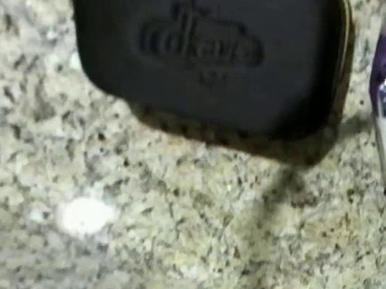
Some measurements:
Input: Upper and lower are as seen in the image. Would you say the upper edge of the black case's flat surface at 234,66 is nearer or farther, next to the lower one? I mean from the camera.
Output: Nearer
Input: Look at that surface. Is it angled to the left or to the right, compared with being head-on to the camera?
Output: Left
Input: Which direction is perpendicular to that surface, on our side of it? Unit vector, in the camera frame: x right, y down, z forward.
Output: [-0.29, 0.31, -0.90]
